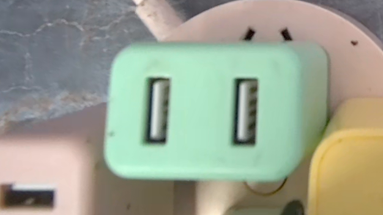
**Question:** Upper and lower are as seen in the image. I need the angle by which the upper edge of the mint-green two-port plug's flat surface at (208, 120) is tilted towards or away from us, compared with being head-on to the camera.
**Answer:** 8 deg towards

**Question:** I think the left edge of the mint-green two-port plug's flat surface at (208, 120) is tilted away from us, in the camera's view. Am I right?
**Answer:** yep

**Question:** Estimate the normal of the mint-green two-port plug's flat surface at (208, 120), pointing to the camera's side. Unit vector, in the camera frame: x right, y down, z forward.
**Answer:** (-0.38, 0.09, -0.92)

